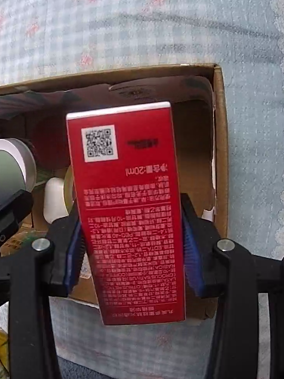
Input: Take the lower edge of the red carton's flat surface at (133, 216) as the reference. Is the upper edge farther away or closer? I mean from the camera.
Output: Closer
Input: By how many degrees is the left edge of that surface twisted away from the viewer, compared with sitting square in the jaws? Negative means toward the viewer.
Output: 2
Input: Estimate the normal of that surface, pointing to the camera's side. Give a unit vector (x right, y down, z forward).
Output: [0.01, 0.25, -0.97]
